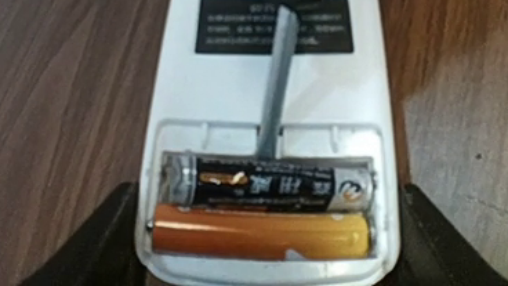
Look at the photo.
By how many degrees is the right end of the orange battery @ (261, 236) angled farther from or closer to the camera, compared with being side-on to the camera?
4 degrees farther from the camera
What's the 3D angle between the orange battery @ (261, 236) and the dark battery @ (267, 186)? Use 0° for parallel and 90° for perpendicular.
1 degree
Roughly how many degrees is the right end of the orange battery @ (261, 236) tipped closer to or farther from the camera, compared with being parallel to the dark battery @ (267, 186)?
0 degrees
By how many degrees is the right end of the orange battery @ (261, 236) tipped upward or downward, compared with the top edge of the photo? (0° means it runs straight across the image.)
2 degrees downward
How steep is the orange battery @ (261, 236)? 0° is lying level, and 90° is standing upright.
27 degrees
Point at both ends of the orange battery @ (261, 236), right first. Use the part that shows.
(369, 236) and (152, 227)
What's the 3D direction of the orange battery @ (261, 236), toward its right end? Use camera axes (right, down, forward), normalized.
x=1.00, y=0.06, z=0.04
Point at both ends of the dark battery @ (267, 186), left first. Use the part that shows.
(162, 178) and (373, 188)
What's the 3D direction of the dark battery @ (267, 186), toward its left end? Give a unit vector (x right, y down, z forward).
x=-1.00, y=-0.06, z=-0.03
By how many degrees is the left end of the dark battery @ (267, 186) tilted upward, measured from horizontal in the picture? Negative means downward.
3
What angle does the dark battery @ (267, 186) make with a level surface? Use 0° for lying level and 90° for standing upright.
26 degrees
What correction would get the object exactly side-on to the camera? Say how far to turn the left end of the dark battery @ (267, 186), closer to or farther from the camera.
turn it 4 degrees farther from the camera
